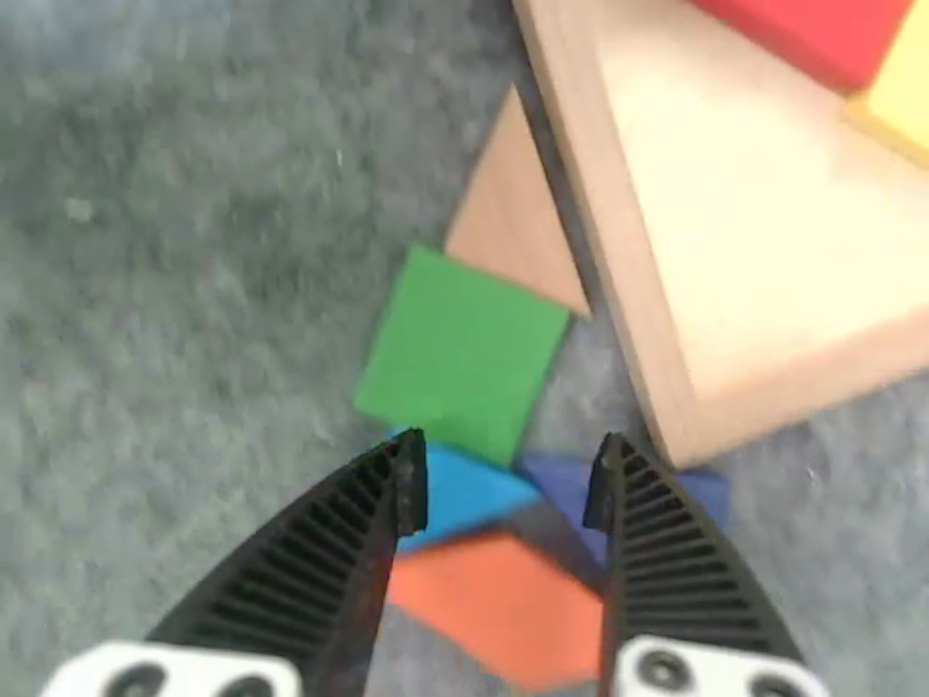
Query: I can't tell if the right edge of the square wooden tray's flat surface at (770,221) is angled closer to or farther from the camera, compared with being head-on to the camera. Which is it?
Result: Farther.
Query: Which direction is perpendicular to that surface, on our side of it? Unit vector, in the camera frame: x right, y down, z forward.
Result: [0.13, 0.13, -0.98]
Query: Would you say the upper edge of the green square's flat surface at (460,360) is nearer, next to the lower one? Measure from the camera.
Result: Yes.
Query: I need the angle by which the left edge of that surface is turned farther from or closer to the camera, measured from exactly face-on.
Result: Closer by 10°.
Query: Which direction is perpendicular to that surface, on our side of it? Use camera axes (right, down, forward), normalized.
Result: [0.17, 0.18, -0.97]
